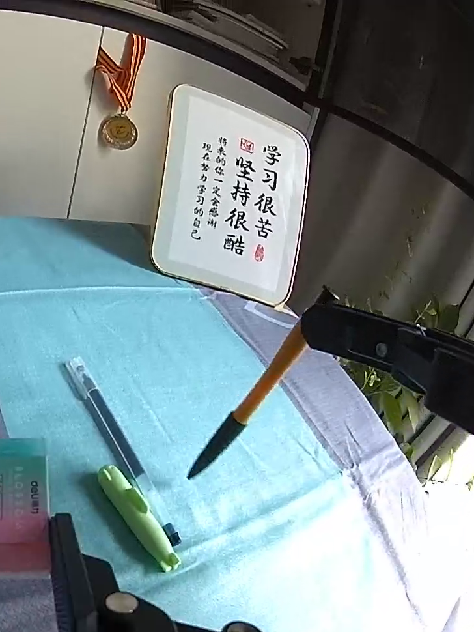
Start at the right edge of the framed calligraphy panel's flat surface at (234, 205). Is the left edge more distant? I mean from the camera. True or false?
False.
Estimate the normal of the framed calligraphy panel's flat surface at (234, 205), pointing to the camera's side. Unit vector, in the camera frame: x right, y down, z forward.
[0.47, 0.17, -0.87]
